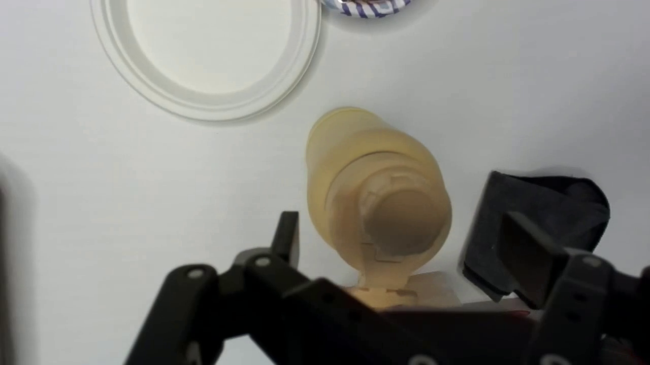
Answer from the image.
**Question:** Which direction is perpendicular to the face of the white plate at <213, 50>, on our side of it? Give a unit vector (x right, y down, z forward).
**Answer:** x=0.02, y=0.26, z=-0.97

